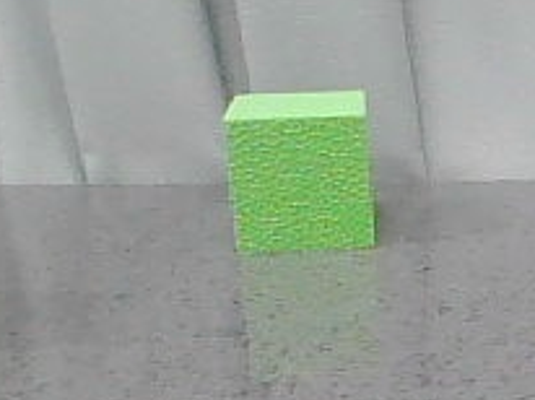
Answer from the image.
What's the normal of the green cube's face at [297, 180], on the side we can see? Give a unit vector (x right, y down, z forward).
x=-0.06, y=0.28, z=-0.96
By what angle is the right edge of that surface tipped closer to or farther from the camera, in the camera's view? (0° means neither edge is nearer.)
closer to the camera by 2 degrees
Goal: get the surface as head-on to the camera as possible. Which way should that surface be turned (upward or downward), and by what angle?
turn it upward by 15 degrees
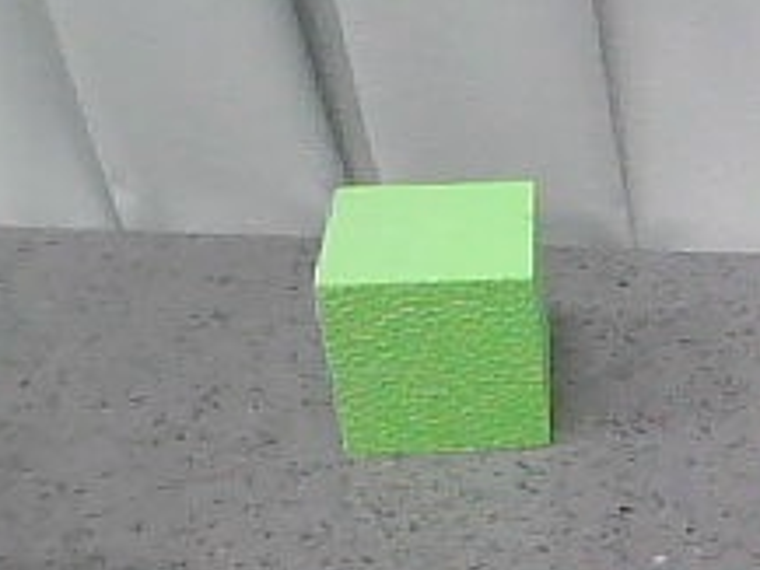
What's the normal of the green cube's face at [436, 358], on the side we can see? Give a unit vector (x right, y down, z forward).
x=-0.08, y=0.52, z=-0.85
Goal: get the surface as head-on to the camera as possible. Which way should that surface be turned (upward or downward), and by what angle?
turn it upward by 34 degrees
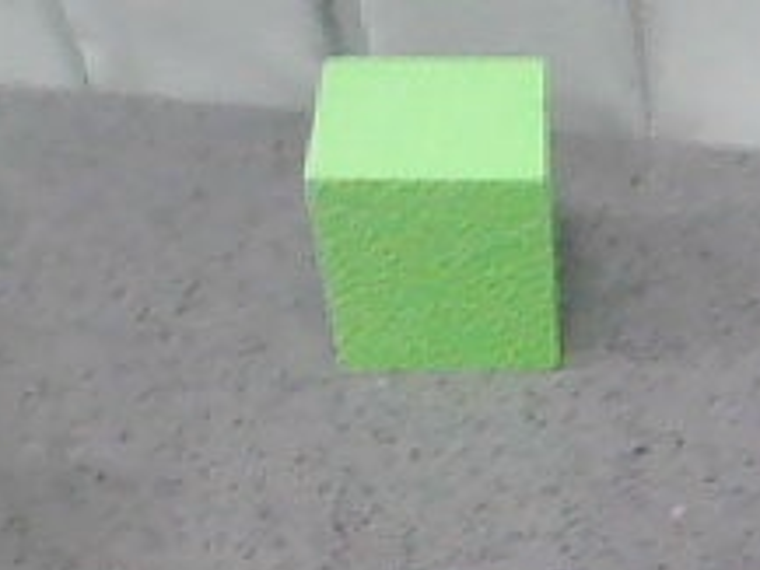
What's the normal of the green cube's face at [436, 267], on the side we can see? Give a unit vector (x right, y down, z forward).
x=-0.08, y=0.58, z=-0.81
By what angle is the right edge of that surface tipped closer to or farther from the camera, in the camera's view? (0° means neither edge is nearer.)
closer to the camera by 4 degrees
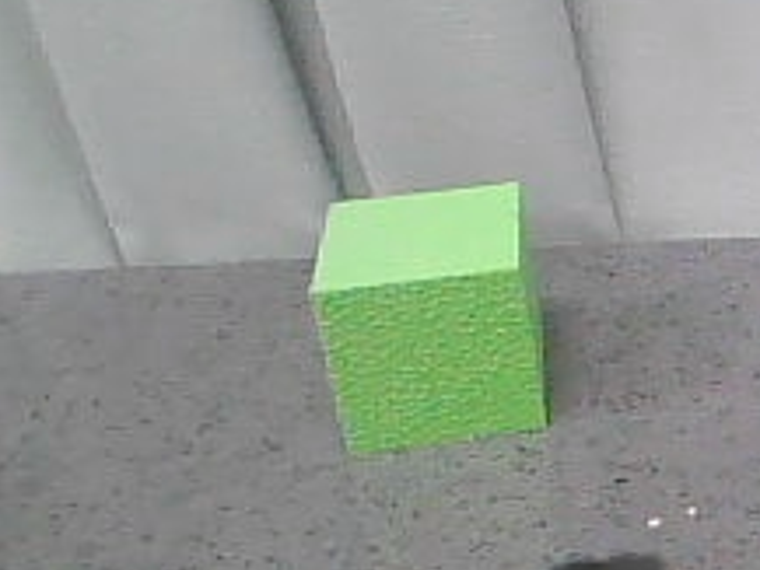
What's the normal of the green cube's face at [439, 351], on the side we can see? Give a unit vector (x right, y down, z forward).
x=-0.06, y=0.50, z=-0.86
